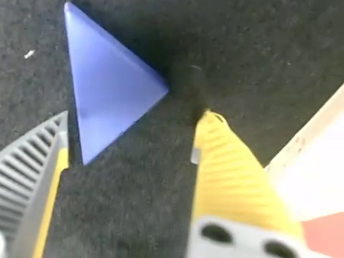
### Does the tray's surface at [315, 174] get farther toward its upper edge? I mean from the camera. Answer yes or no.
No.

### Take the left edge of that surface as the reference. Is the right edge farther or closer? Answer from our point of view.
Farther.

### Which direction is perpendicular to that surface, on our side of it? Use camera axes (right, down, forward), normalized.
[0.18, 0.63, -0.76]

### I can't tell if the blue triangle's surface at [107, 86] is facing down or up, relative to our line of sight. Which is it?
Down.

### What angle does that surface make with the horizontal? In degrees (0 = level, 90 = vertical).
1 deg.

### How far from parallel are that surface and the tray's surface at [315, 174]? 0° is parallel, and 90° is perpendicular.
1 deg.

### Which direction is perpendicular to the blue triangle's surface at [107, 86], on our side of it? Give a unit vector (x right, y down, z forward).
[0.19, 0.62, -0.76]

